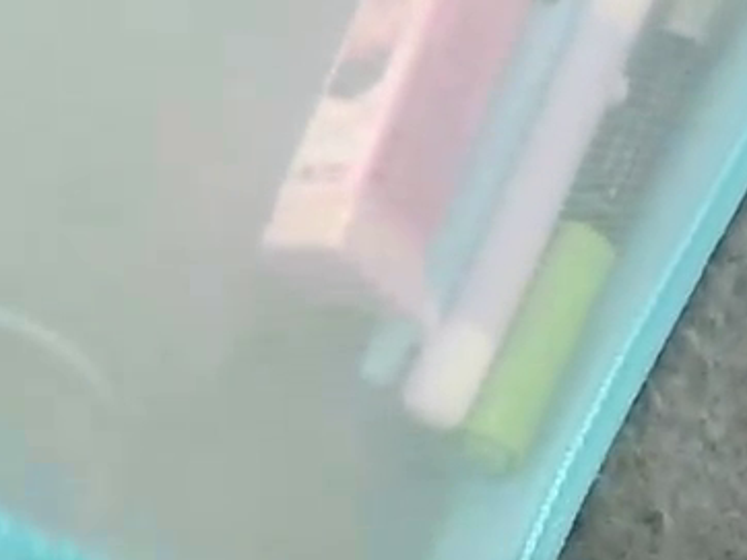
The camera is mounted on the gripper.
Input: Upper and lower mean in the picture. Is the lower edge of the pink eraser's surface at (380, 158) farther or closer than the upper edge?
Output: closer
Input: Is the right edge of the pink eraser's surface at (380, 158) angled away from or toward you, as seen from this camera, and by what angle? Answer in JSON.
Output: {"direction": "away", "degrees": 7}
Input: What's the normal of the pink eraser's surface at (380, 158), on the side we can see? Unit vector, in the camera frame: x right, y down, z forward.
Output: x=0.11, y=-0.28, z=-0.95
